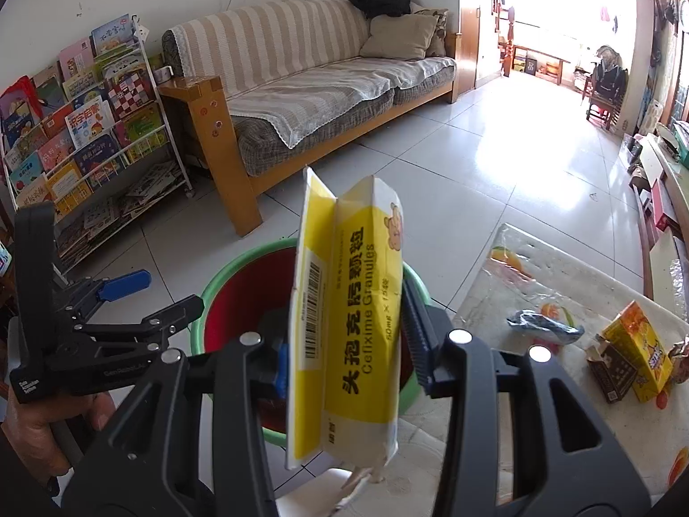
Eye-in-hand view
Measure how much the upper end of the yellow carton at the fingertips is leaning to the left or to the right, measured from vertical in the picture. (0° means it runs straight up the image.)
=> to the right by 2°
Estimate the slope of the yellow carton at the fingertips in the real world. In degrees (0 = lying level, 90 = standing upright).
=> 14°
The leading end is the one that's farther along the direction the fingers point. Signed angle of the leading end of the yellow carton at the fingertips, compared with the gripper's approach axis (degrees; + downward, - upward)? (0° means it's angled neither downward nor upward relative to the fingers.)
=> -42
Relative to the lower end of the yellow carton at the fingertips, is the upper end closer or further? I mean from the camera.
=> further
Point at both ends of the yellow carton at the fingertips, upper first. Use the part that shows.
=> x=351, y=169 and x=341, y=472
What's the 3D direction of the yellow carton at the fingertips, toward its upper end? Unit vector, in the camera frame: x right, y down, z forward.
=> [0.04, -0.91, 0.41]
